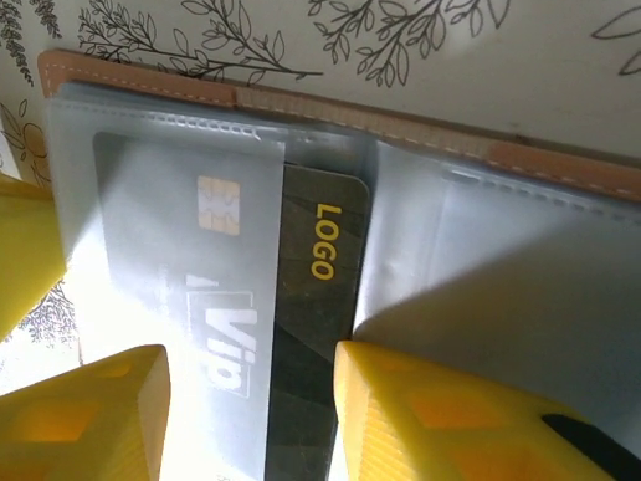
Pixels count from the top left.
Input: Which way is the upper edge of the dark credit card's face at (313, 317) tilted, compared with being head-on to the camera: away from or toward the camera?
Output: Toward.
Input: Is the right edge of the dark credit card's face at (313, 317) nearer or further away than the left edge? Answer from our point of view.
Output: Nearer.
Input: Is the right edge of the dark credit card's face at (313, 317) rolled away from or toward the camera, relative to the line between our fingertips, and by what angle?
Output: 26° toward.
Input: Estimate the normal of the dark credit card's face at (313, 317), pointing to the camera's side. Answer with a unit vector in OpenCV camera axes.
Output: x=-0.31, y=0.46, z=-0.83
